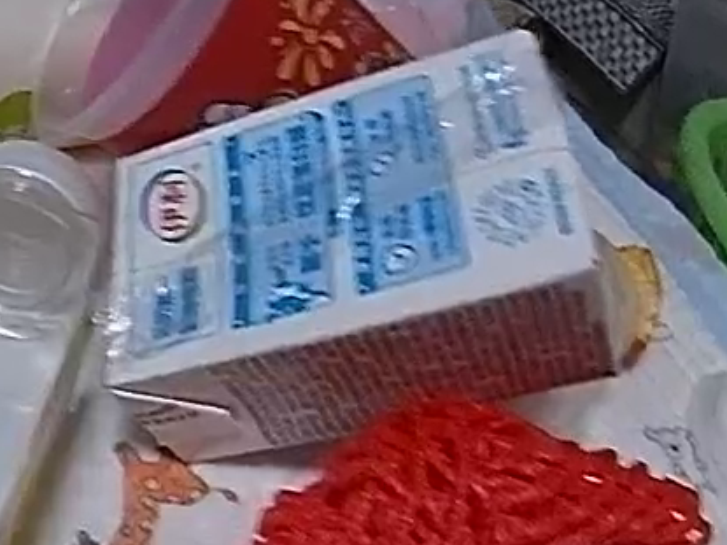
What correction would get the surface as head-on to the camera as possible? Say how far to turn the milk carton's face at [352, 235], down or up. turn it 37 degrees down
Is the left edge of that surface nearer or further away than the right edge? further away
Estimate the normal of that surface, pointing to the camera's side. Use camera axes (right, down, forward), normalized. [-0.32, -0.54, -0.78]
